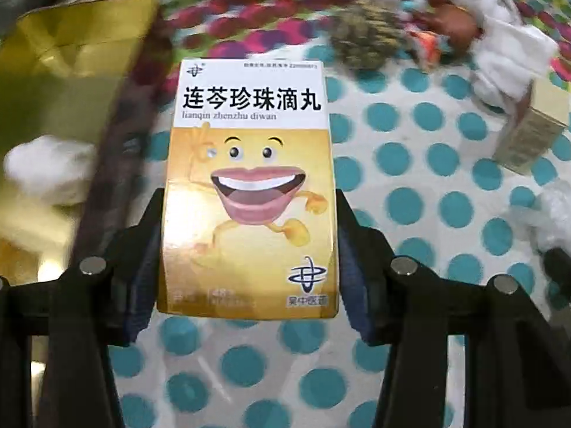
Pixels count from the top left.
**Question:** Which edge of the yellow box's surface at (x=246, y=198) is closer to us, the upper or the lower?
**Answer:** Lower.

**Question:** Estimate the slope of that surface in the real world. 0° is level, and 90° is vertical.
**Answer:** 11 degrees.

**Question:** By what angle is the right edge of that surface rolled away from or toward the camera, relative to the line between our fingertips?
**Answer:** Toward by 3 degrees.

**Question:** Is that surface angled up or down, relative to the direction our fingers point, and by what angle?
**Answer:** Up by 44 degrees.

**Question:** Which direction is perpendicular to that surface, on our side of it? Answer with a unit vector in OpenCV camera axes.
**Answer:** [0.07, -0.17, -0.98]

